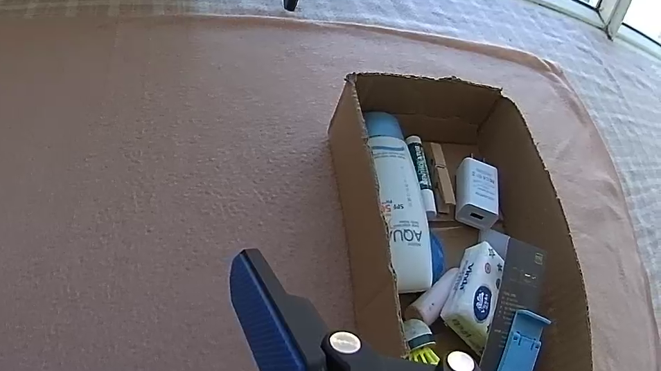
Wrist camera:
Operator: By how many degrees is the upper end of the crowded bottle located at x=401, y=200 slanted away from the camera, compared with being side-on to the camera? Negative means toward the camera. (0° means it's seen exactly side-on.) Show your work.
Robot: Ends: upper x=376, y=109; lower x=418, y=293
Axis, lower to upper (right, down, forward): x=-0.12, y=-0.80, z=0.59
Result: 34
